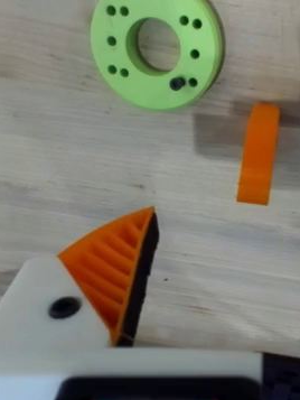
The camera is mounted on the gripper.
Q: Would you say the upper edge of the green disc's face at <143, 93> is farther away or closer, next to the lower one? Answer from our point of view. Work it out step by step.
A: Normal (right, down, forward): (-0.31, 0.44, -0.84)
Result: closer
